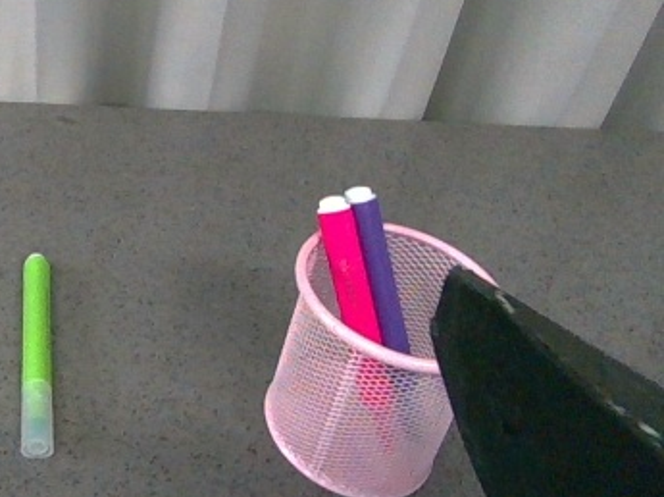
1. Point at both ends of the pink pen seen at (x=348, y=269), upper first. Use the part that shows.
(x=330, y=196) and (x=366, y=345)
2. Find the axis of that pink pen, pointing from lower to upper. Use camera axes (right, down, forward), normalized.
x=-0.20, y=-0.93, z=-0.30
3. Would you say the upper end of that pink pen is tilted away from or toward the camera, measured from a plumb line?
away from the camera
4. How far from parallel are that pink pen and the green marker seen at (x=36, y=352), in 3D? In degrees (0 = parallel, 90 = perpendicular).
62°
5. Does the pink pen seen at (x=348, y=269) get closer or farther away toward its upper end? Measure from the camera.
closer
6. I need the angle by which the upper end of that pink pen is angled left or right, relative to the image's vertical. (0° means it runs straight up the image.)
14° left
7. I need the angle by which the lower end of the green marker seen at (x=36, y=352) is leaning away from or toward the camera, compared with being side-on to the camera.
41° toward the camera
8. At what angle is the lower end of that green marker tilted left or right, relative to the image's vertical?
0°
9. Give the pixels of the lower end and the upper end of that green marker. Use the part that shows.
(x=37, y=457) and (x=36, y=253)
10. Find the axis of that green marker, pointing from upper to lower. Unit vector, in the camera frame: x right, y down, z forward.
x=0.29, y=0.67, z=-0.69
